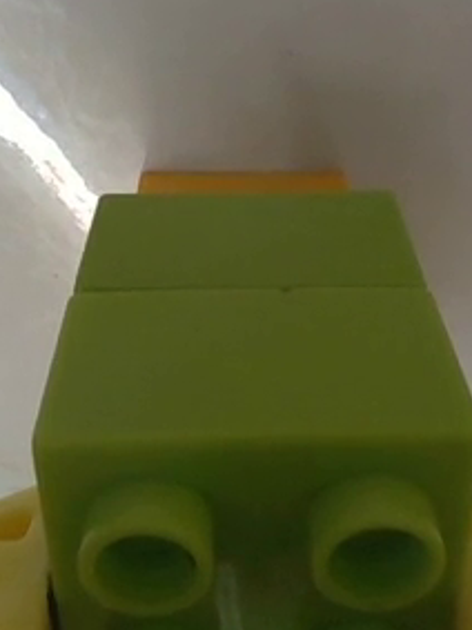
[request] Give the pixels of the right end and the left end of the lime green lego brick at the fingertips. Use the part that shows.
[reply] 421,240 and 76,243
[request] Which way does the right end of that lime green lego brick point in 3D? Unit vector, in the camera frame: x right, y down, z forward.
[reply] (1.00, -0.01, -0.02)
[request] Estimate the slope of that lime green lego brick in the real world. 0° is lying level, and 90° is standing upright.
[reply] 1°
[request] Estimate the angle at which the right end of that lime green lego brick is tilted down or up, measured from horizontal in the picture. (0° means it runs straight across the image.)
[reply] Up by 1°
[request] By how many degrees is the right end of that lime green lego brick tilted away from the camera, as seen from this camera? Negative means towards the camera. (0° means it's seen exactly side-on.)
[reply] -1
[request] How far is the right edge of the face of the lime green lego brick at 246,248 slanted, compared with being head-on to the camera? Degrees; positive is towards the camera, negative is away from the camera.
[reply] 2
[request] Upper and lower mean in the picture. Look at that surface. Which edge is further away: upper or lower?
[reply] Upper
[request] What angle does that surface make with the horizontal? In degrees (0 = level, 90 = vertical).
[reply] 89°
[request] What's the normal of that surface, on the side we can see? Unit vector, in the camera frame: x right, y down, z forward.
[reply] (-0.02, -0.82, -0.57)
